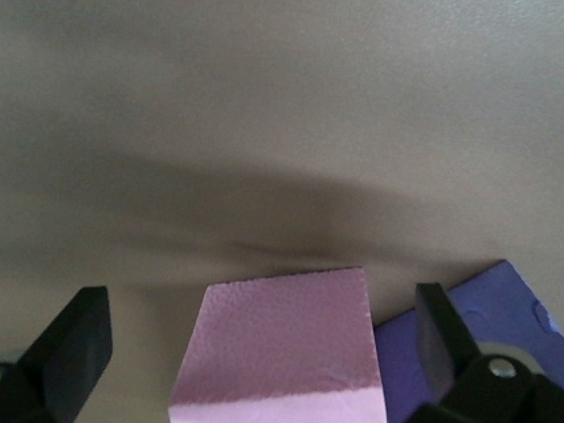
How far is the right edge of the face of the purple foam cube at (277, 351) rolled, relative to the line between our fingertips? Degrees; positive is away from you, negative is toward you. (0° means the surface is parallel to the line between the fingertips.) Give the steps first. Normal (right, down, forward): x=-0.15, y=-0.88, z=-0.45
Line between the fingertips: x=1.00, y=-0.01, z=-0.03
Result: -7
